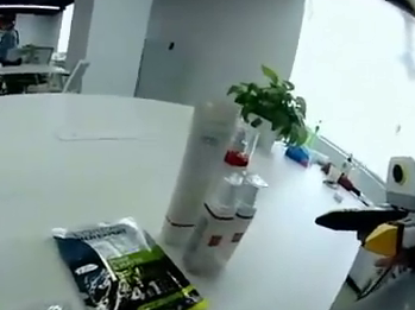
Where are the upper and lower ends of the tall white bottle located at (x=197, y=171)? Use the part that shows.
(x=219, y=96) and (x=170, y=244)
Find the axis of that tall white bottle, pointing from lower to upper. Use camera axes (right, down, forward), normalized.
(0.32, -0.92, -0.24)
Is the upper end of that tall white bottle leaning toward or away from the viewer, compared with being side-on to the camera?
Toward the viewer
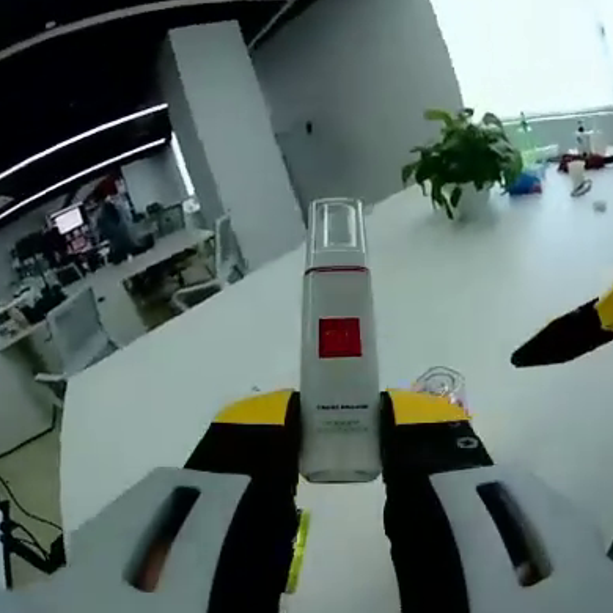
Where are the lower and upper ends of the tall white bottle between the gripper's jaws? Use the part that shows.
(x=338, y=482) and (x=339, y=198)
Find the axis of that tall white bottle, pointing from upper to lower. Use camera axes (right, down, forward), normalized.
(-0.05, 0.91, -0.42)
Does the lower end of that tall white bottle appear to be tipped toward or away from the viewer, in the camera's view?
Toward the viewer
